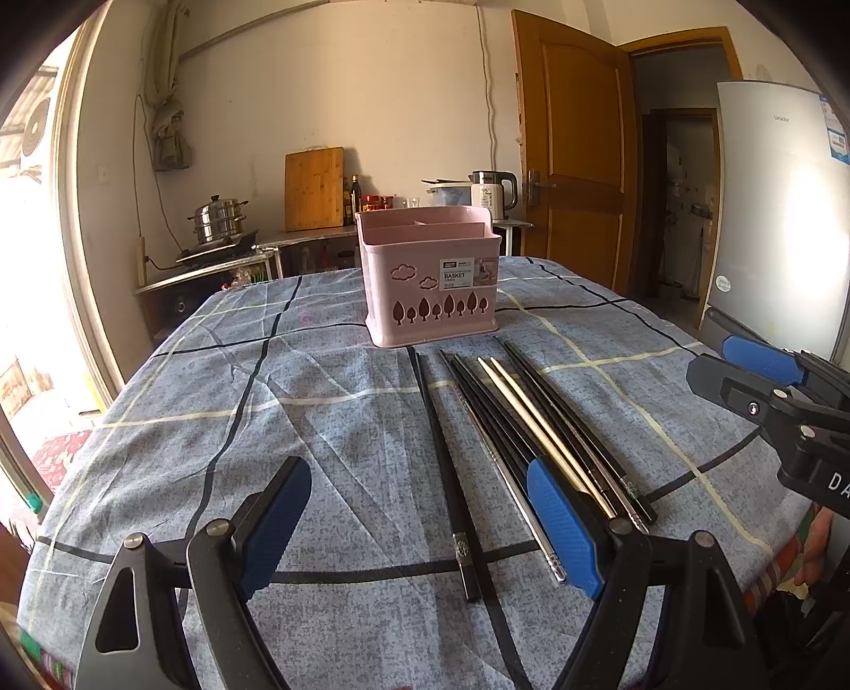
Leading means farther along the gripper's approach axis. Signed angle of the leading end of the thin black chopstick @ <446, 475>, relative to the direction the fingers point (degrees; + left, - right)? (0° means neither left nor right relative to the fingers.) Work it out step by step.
Ends: upper <414, 348>; lower <478, 600>
Axis, lower to upper (right, down, forward): [-0.14, -0.46, 0.88]
Fingers: [-0.02, -0.19, 0.98]
Result: 8

